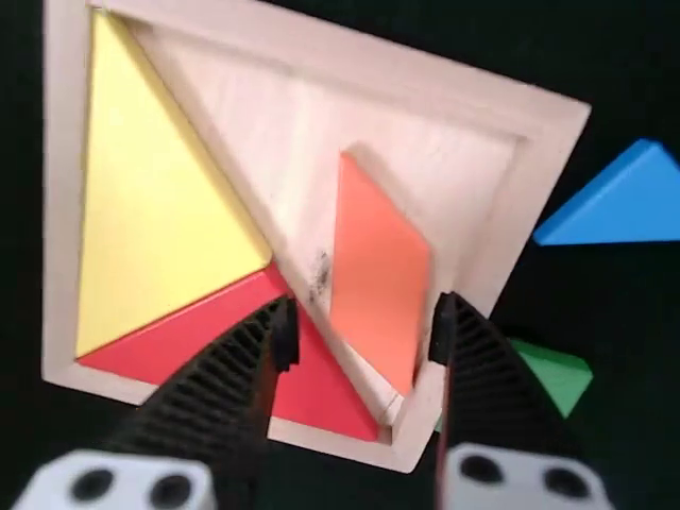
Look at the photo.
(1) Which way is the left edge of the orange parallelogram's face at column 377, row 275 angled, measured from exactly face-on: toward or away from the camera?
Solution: away
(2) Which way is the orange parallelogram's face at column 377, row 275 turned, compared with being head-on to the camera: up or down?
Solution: down
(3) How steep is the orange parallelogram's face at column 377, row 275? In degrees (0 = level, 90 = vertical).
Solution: 17°
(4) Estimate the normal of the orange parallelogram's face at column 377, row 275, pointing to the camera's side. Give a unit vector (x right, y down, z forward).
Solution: x=-0.33, y=0.40, z=-0.86
